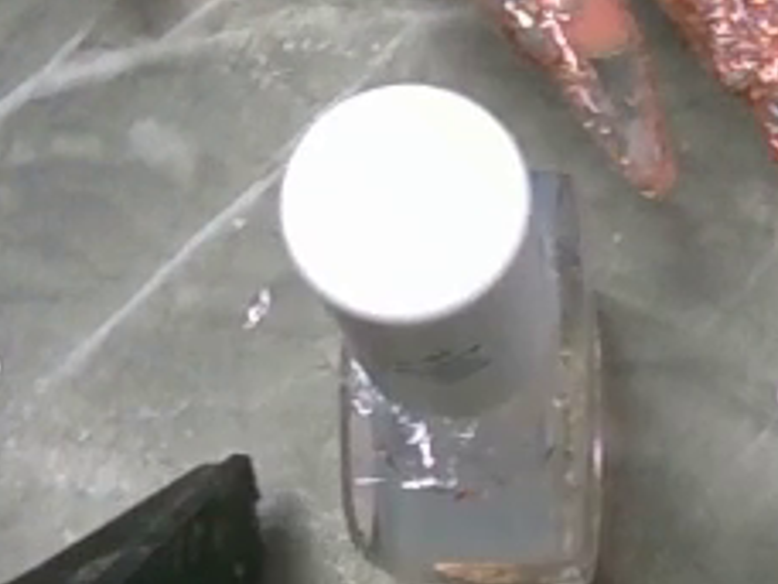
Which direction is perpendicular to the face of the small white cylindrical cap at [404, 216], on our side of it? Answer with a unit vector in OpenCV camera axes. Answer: [-0.11, -0.23, -0.97]
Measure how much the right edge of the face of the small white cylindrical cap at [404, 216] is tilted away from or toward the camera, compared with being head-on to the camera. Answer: 6 deg toward the camera
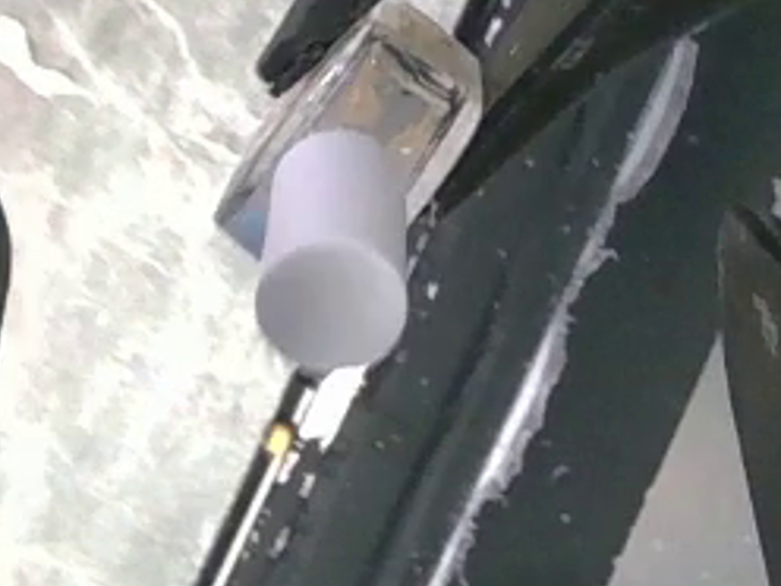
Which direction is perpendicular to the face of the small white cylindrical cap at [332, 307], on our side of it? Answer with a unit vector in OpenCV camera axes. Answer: [0.01, 0.36, -0.93]
